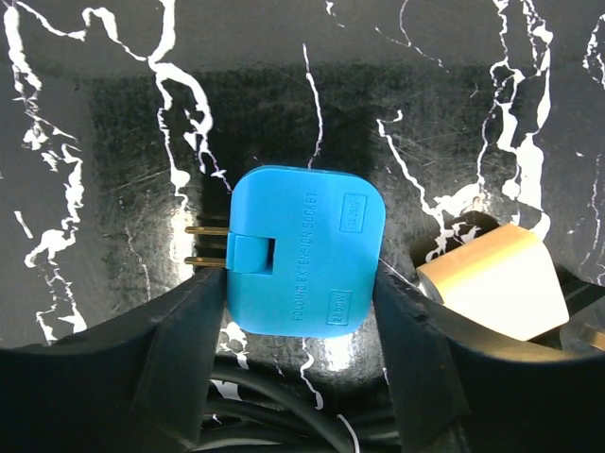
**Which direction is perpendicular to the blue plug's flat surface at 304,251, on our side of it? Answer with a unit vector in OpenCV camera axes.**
x=0.02, y=0.22, z=-0.98

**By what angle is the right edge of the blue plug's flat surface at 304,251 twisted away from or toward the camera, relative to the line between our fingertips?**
Away from the camera by 1 degree

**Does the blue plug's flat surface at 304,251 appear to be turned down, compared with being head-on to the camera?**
Yes

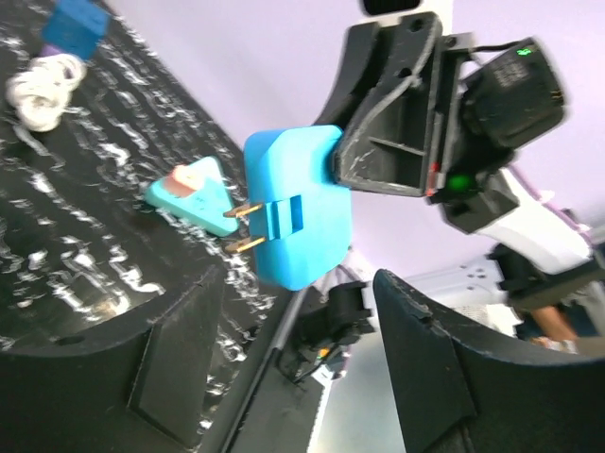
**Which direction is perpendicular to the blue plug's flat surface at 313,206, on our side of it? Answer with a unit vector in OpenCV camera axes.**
x=0.75, y=0.11, z=-0.66

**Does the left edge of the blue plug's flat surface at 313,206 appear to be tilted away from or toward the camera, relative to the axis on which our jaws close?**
Toward the camera

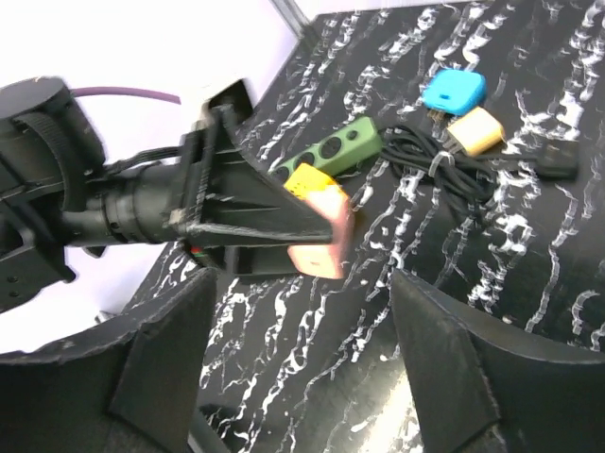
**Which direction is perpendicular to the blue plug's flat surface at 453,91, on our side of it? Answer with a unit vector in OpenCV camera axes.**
x=-0.58, y=-0.38, z=-0.72

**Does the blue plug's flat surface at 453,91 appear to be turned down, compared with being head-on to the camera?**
No

